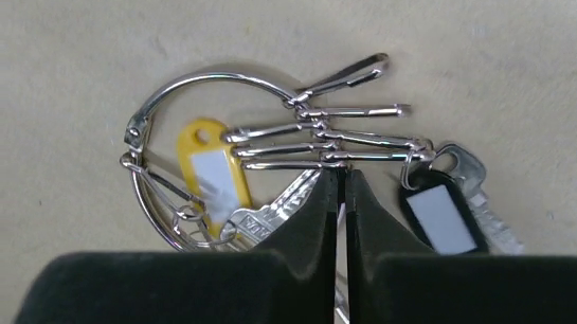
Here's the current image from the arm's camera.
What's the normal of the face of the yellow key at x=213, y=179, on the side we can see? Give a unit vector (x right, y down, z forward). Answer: [-0.27, 0.35, -0.90]
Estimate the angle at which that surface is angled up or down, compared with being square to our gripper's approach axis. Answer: 34 degrees up
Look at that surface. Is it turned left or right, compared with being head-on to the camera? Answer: left
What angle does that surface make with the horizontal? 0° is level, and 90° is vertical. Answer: 2 degrees
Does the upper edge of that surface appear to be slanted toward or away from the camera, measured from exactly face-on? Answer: toward
